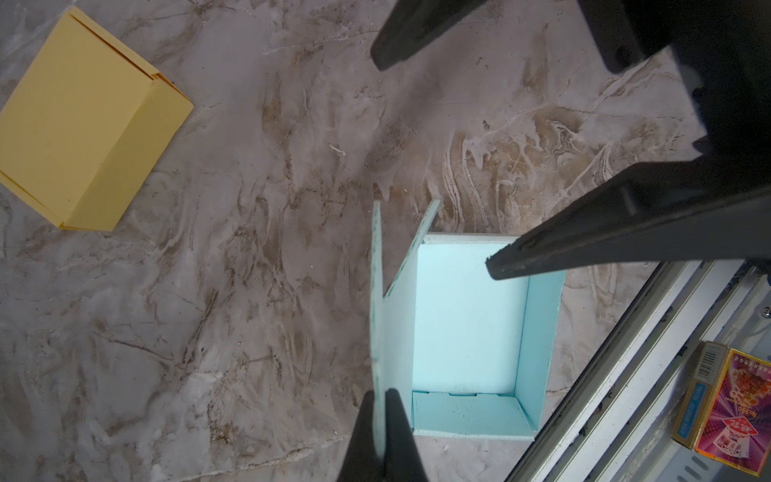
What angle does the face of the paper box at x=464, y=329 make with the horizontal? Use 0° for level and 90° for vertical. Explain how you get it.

Normal (right, down, forward): (-0.06, 0.04, -1.00)
Up: (-0.03, -0.04, -1.00)
Result: 5 deg

